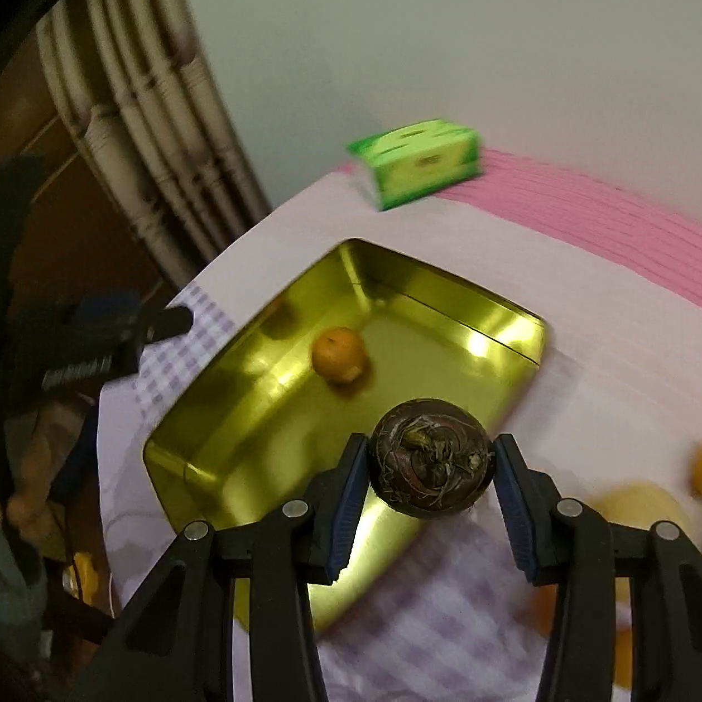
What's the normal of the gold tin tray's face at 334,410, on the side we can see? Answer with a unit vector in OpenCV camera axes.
x=-0.31, y=-0.55, z=-0.78
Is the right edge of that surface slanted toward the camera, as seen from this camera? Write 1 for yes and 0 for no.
1
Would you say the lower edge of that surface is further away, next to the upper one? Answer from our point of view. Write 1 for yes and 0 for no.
0
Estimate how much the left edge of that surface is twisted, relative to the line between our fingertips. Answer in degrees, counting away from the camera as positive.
7
